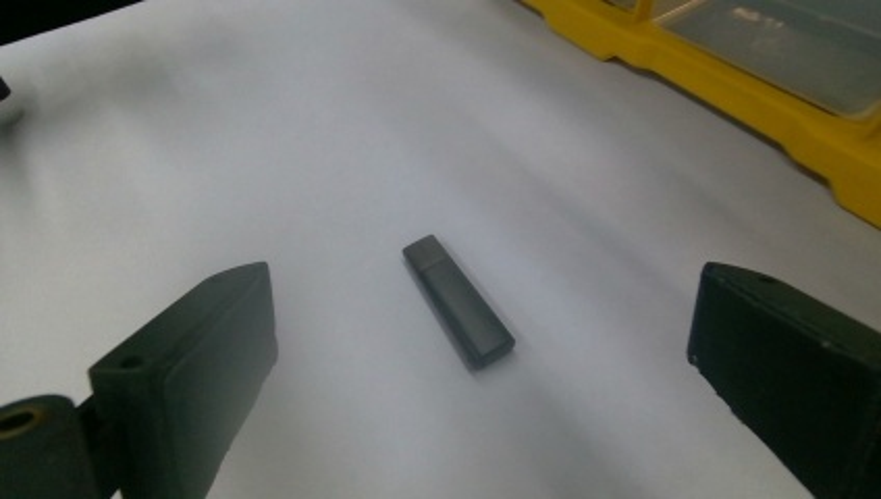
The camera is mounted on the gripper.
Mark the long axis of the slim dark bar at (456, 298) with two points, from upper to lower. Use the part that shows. (416, 240) and (497, 359)
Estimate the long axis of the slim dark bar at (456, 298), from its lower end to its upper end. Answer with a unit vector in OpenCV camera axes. [-0.48, -0.67, 0.56]
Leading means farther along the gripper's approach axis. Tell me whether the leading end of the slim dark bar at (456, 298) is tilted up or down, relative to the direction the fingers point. Up.
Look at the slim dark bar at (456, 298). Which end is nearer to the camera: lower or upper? The lower end.
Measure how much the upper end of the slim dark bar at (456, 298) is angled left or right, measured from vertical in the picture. Left by 34°.
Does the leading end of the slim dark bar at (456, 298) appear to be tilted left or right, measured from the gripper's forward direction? Left.
